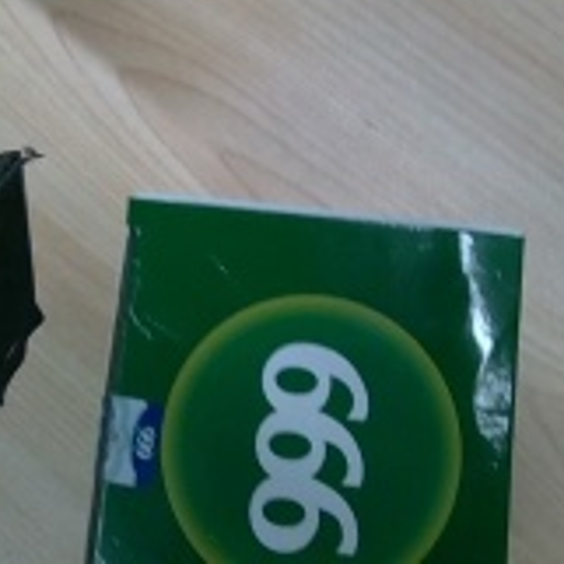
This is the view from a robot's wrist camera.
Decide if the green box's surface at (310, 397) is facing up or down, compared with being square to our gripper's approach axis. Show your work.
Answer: Normal (right, down, forward): [-0.02, 0.06, -1.00]
Fingers: [-0.03, -0.47, 0.88]
Result: Up
